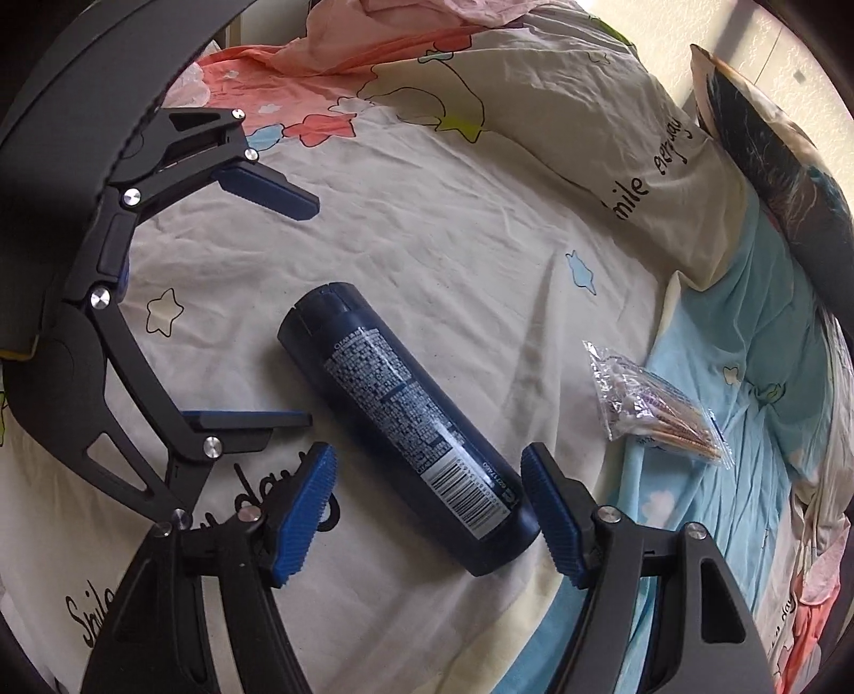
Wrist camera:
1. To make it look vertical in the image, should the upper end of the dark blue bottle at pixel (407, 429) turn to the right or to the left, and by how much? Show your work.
Ends: upper (303, 296); lower (518, 555)
Result: Turn it right by 40°
